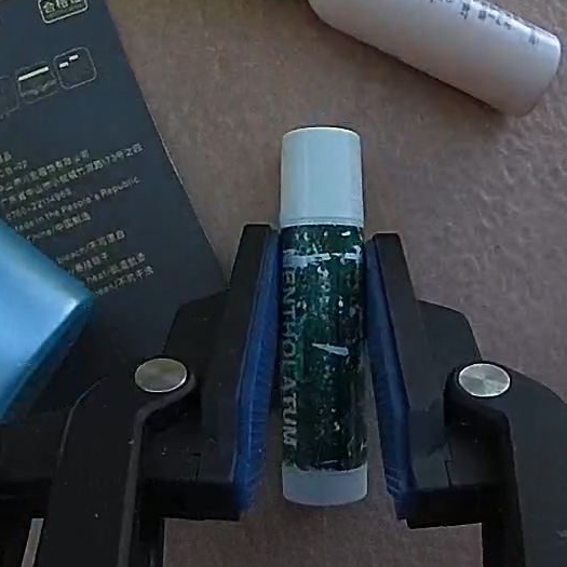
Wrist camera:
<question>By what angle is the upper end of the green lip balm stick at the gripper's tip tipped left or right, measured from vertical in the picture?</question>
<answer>0°</answer>
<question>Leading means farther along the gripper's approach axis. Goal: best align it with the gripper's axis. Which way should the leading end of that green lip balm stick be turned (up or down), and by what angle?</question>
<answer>turn it down by 55°</answer>
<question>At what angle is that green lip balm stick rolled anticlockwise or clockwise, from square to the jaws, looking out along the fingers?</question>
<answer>0°</answer>
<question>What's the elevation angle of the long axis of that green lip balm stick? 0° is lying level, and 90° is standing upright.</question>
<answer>2°</answer>
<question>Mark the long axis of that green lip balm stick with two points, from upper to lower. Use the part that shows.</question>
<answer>(323, 126) and (322, 507)</answer>
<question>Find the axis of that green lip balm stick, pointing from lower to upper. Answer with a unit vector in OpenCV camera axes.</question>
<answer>[0.01, -1.00, 0.03]</answer>
